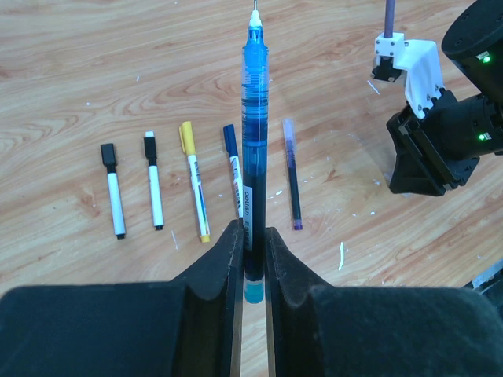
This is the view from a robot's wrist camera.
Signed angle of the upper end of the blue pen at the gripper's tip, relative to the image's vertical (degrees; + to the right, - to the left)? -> 1
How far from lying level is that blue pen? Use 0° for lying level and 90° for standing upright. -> 36°
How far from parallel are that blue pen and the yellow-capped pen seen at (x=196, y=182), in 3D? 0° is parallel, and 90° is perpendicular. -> 37°
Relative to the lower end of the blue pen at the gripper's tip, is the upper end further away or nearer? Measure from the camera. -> nearer
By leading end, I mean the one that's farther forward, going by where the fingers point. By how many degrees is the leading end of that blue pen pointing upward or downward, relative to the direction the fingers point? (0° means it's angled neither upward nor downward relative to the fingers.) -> 62° upward
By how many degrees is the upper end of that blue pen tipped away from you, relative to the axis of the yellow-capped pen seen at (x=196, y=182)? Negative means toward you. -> -34
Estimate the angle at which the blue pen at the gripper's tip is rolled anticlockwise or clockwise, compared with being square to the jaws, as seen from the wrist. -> 0°
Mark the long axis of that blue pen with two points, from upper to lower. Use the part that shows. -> (x=256, y=1) and (x=253, y=302)
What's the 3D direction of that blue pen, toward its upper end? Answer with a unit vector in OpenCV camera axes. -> x=0.01, y=-0.93, z=-0.36
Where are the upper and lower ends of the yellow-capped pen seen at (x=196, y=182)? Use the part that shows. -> (x=184, y=121) and (x=208, y=242)
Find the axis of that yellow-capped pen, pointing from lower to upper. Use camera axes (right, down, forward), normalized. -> x=-0.23, y=-0.95, z=0.22
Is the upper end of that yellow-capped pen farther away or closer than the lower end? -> farther away
